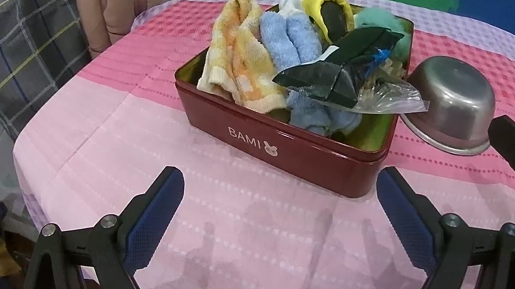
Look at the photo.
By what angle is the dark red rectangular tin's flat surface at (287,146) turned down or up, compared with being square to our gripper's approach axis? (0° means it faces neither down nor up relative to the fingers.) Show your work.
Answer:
Normal (right, down, forward): (-0.54, 0.67, -0.50)
Fingers: (0.07, -0.43, 0.90)
Result: 25 degrees down
